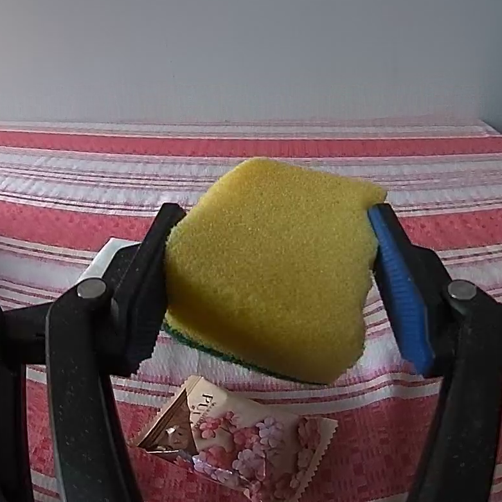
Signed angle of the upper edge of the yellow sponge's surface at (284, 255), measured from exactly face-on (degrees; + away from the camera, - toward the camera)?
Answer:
37
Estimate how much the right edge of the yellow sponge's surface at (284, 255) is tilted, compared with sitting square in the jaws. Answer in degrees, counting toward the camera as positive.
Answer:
-8
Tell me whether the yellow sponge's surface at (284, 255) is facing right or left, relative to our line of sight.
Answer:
right
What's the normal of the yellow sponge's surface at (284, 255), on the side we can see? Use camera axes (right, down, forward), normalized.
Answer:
x=0.10, y=-0.61, z=-0.79
